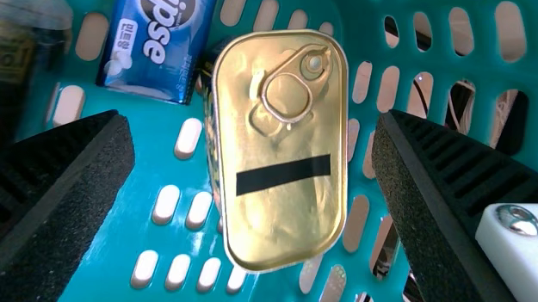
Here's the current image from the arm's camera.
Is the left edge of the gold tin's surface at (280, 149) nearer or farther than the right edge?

Nearer

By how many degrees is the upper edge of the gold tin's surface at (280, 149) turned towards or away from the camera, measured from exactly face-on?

Towards by 20°

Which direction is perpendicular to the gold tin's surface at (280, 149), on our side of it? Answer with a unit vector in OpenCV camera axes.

[0.32, 0.33, -0.89]

